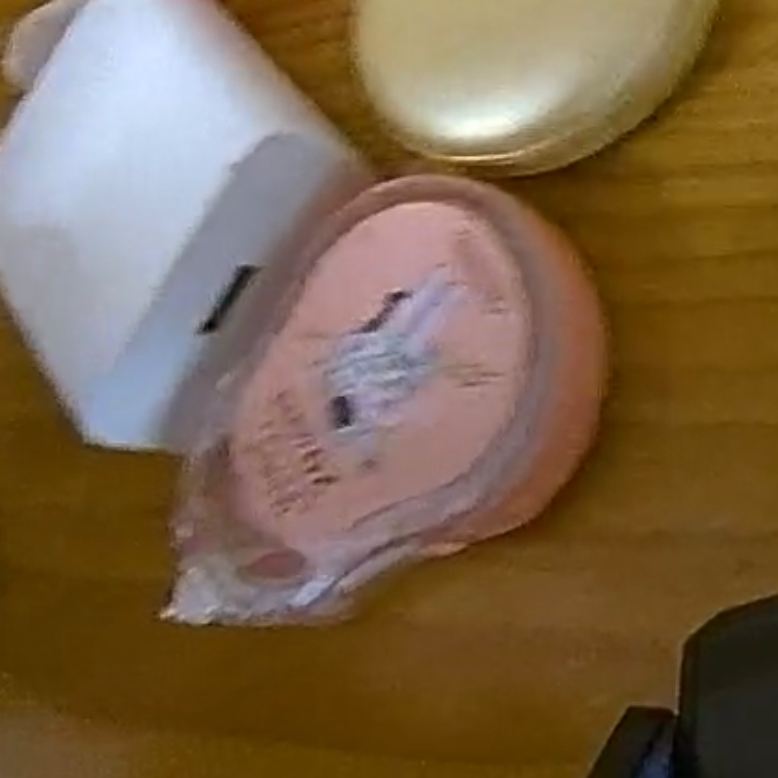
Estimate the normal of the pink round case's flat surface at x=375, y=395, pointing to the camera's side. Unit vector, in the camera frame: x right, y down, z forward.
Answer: (-0.57, -0.10, -0.82)
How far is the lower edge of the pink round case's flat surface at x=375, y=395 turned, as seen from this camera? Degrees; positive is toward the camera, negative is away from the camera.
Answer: 6
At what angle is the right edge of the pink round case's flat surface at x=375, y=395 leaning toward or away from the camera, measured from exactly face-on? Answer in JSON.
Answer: {"direction": "toward", "degrees": 36}
